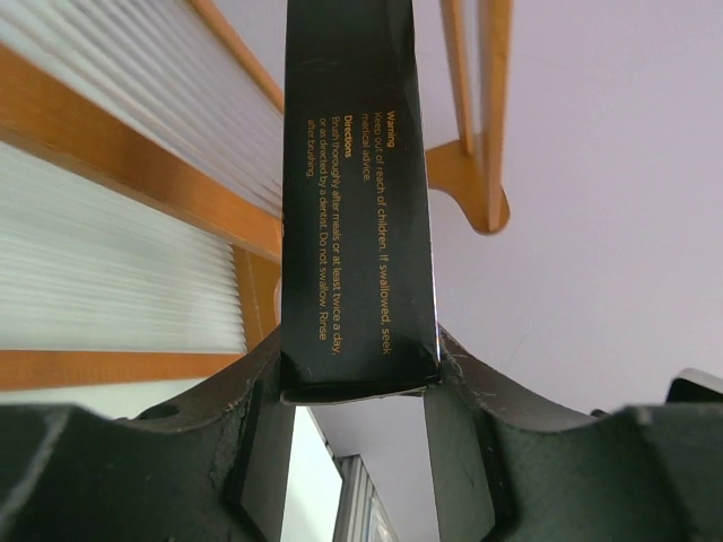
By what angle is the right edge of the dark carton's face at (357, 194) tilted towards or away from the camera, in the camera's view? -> 5 deg towards the camera.
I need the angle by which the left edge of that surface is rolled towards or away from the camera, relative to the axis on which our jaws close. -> 3 deg away from the camera.
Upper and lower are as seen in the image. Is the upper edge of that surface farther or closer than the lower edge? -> Farther.
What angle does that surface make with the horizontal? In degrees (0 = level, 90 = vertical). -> 78 deg.
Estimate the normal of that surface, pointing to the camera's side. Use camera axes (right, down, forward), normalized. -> (-0.07, -0.27, -0.96)
